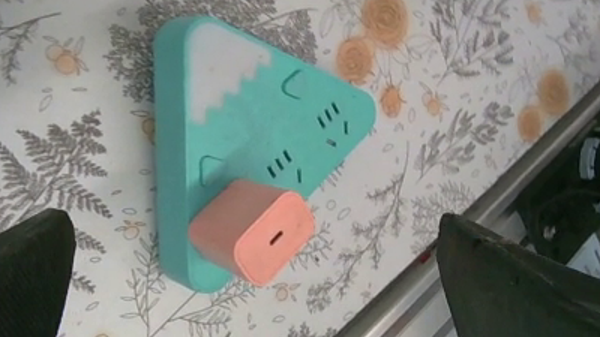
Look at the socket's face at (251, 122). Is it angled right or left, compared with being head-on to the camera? right
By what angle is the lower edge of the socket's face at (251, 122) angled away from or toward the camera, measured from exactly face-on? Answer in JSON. {"direction": "away", "degrees": 4}
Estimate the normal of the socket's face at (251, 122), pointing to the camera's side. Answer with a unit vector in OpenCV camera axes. [0.65, 0.11, -0.75]
